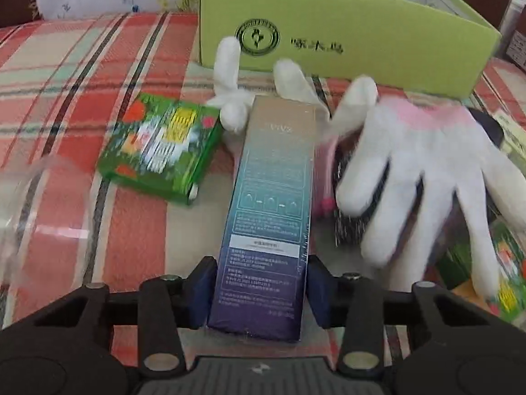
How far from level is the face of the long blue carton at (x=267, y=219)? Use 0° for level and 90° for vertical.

6 deg.

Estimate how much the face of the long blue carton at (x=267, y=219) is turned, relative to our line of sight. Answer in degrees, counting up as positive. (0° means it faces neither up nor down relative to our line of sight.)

26

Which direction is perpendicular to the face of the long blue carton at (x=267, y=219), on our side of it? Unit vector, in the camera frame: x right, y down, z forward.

(0.12, -0.50, -0.86)

